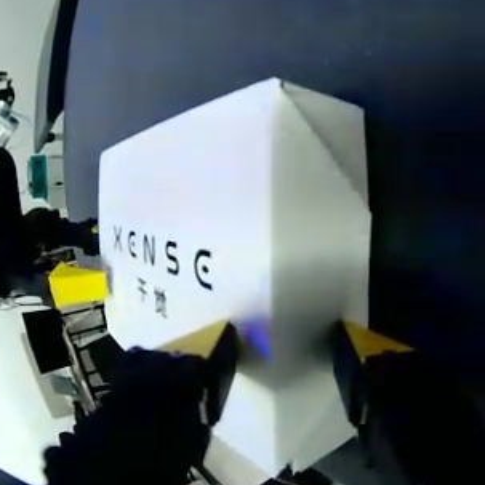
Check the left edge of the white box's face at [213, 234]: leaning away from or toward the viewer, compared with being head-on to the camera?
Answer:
away from the viewer
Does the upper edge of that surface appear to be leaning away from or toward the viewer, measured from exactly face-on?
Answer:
toward the viewer
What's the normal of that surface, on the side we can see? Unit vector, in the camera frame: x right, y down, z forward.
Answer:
[-0.78, 0.11, -0.61]
